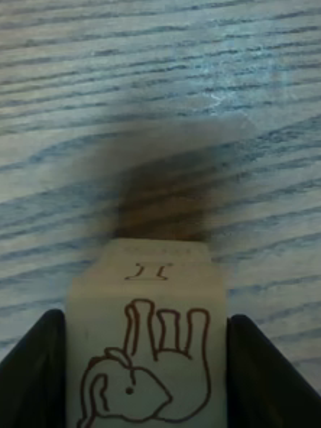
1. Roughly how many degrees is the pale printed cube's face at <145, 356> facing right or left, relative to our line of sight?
2 deg left
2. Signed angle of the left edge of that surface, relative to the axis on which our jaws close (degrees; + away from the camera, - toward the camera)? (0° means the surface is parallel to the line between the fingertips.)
0
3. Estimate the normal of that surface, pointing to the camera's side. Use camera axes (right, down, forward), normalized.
[0.00, -0.01, -1.00]
